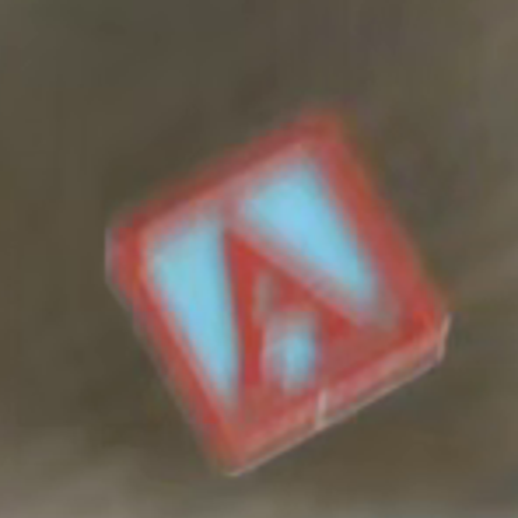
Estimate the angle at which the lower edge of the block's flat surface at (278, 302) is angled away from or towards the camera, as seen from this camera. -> 7 deg towards
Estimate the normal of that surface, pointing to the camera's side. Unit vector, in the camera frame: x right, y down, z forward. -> (-0.08, -0.15, -0.98)
